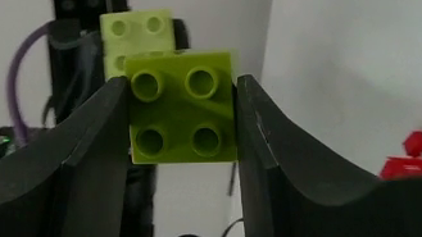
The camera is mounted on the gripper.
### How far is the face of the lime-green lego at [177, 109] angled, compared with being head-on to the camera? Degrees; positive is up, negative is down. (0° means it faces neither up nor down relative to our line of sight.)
-11

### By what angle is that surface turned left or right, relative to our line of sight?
left by 8°

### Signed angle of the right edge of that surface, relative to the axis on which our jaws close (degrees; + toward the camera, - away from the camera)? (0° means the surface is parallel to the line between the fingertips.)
4

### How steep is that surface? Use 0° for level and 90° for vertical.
77°

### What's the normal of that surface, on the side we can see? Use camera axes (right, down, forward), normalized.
[-0.07, 0.20, -0.98]

